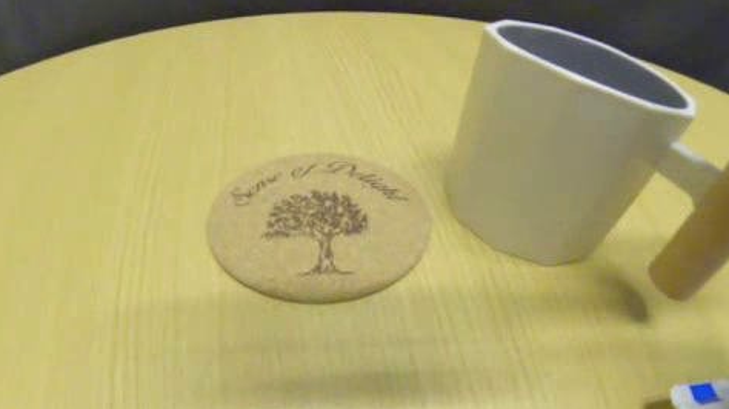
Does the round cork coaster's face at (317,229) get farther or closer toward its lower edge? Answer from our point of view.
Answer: Closer.
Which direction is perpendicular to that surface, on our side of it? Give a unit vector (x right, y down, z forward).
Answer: (0.09, -0.70, -0.70)
